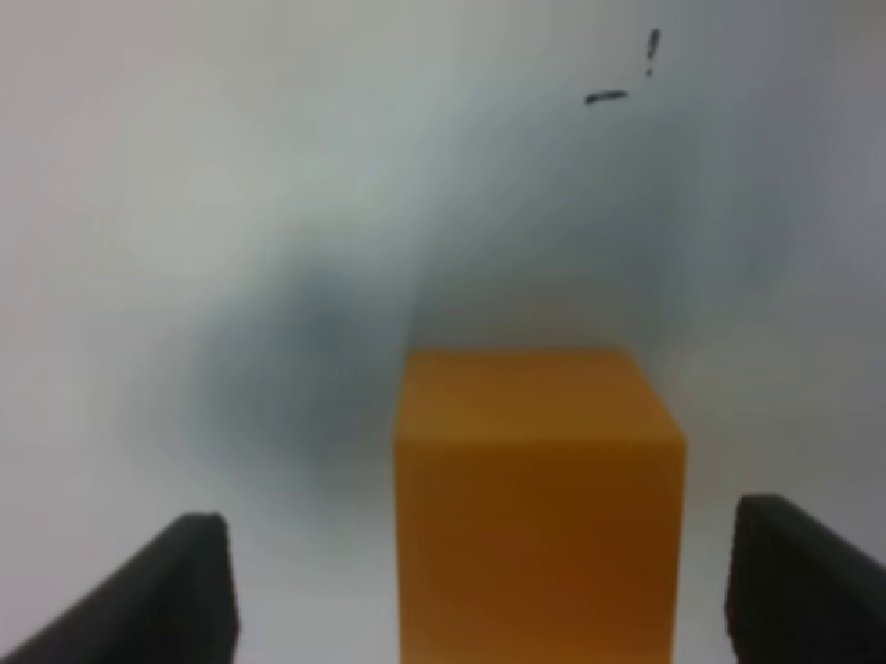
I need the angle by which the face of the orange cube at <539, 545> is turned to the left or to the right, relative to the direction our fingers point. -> left by 1 degree
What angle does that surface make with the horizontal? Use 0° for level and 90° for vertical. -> 1 degree
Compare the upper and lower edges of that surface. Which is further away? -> lower
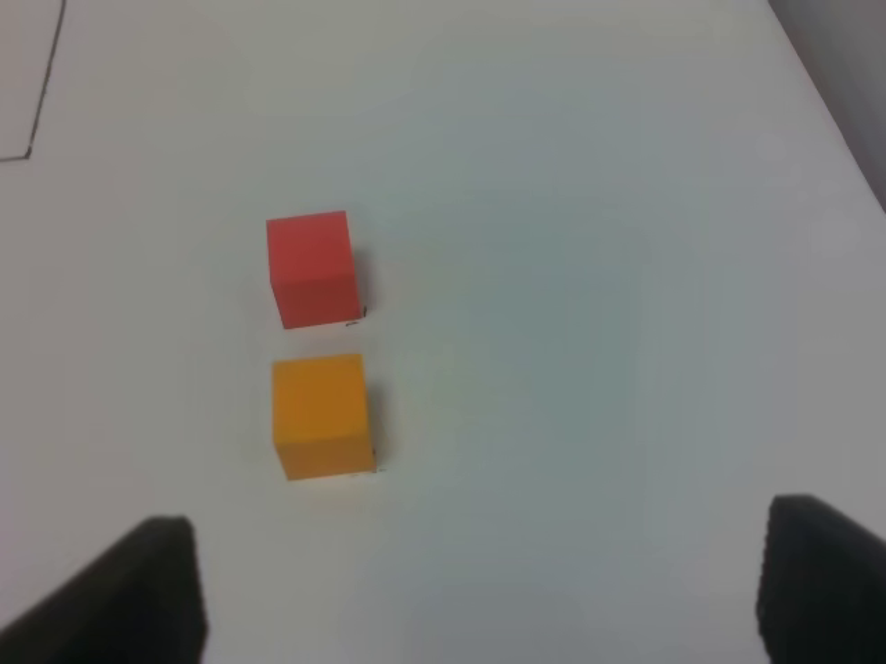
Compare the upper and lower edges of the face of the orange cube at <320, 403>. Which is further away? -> upper
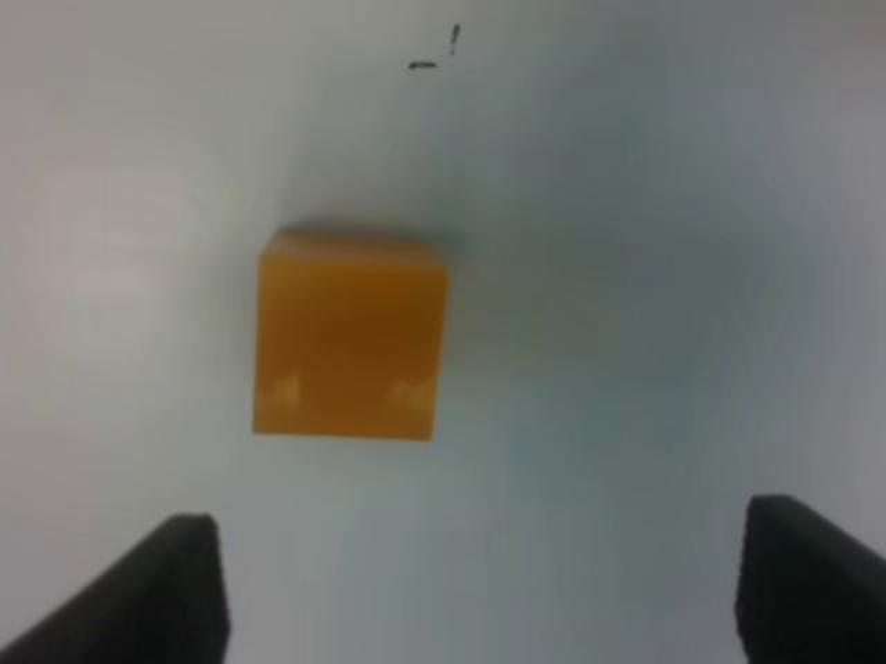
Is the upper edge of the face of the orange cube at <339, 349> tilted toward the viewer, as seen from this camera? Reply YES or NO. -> YES
